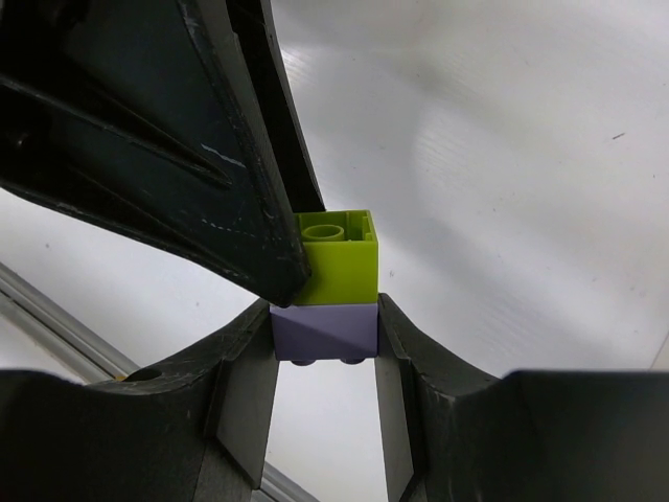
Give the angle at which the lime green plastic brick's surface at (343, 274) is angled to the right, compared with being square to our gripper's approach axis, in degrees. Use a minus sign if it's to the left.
2
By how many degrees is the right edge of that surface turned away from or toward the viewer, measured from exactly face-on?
away by 1°
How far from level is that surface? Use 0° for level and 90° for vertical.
18°
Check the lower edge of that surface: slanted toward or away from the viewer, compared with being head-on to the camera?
away
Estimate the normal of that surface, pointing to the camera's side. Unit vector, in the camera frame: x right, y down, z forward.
[0.00, 0.33, -0.94]
